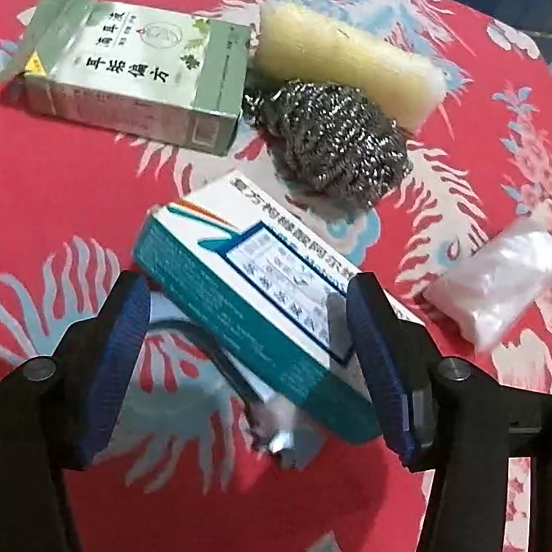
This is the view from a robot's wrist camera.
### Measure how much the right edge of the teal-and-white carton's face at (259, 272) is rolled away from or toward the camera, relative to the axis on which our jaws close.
Away from the camera by 20 degrees

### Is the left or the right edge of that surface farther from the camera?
The right edge

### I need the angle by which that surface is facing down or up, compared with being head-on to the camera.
Up by 35 degrees

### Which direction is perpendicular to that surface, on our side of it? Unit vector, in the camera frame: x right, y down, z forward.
[0.40, -0.53, -0.75]

